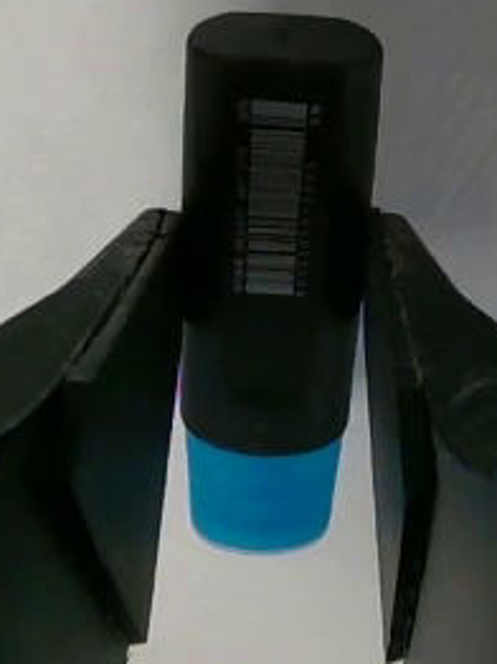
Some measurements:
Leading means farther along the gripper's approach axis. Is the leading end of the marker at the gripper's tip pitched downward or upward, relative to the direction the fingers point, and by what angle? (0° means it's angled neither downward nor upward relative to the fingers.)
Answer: 62° up
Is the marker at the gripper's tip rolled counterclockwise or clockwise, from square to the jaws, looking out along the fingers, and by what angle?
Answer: 3° CW
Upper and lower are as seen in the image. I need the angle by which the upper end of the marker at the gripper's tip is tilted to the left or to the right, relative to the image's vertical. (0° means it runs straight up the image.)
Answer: 2° right
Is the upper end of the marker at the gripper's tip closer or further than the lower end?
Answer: Closer
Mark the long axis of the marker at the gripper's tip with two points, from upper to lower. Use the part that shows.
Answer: [279, 15] and [261, 550]
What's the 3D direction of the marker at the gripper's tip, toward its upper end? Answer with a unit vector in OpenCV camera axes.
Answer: (0.02, -0.82, -0.57)
